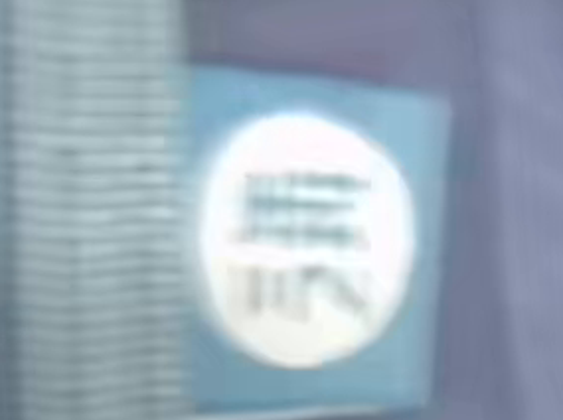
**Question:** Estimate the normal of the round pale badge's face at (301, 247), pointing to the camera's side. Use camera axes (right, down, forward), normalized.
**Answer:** (0.55, -0.07, -0.83)

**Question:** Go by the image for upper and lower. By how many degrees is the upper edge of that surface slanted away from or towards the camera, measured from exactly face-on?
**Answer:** 3 deg away from the camera

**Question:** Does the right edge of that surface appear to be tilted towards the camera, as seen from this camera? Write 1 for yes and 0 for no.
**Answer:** 0

